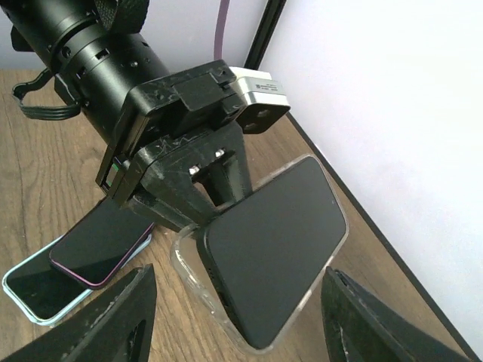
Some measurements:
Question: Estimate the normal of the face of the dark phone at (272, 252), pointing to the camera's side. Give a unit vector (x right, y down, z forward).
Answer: x=0.71, y=-0.28, z=-0.64

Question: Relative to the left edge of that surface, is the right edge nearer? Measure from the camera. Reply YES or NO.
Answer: NO

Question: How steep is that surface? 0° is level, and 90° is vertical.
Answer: 30 degrees.

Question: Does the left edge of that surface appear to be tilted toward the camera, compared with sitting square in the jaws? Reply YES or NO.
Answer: YES

